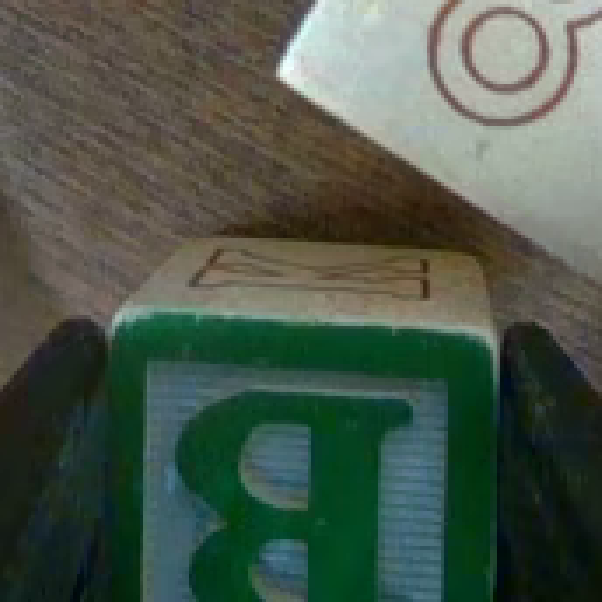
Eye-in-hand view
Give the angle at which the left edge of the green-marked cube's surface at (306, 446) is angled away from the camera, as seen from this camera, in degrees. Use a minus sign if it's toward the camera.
4
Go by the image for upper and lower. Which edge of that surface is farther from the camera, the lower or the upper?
The lower edge
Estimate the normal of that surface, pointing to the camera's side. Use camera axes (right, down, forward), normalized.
(-0.07, 0.23, -0.97)
